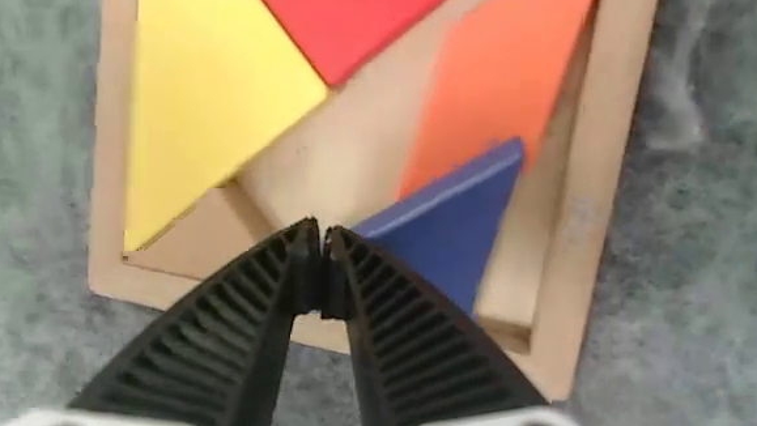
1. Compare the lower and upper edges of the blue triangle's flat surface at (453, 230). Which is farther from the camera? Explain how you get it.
Normal (right, down, forward): x=0.17, y=0.38, z=-0.91
Result: Lower
